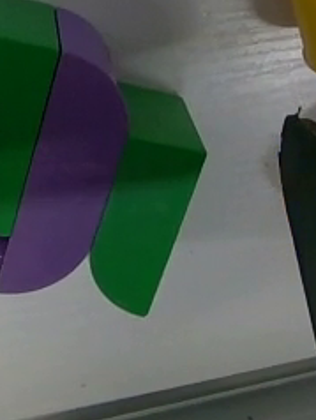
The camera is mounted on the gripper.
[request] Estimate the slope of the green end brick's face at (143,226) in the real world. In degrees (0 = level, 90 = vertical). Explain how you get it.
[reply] Normal (right, down, forward): (0.16, 0.58, -0.80)
Up: (0.18, 0.55, -0.82)
Result: 2°
